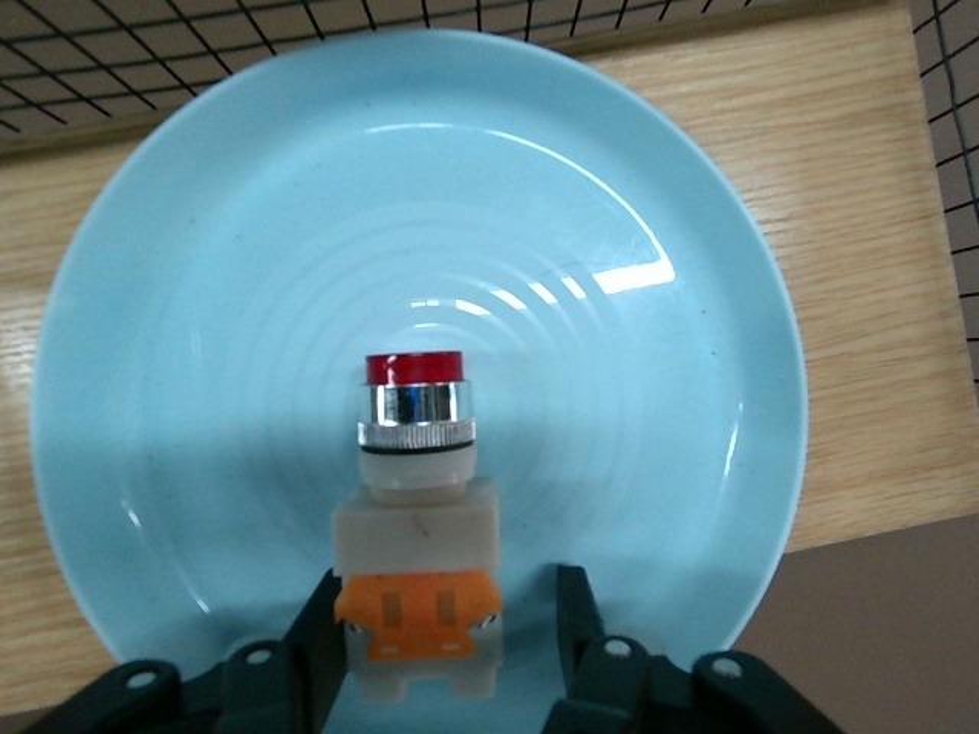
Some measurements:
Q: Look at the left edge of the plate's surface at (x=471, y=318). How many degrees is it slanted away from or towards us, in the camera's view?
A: Towards us by 1 degree
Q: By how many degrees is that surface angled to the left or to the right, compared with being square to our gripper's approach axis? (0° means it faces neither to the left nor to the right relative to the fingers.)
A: To the right by 4 degrees
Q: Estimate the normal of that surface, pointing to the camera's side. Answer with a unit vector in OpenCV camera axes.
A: x=0.05, y=0.01, z=-1.00
